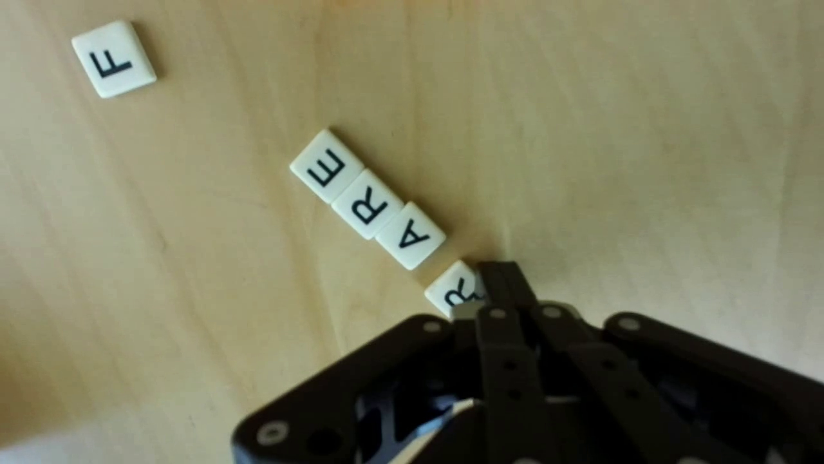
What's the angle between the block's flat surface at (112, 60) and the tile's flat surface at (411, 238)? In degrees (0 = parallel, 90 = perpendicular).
2 degrees
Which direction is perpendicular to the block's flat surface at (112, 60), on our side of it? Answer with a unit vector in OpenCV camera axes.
x=0.02, y=0.33, z=-0.94
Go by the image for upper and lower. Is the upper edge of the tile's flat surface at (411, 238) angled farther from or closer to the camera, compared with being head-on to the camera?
closer
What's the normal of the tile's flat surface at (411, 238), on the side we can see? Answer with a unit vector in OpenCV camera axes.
x=0.00, y=0.31, z=-0.95
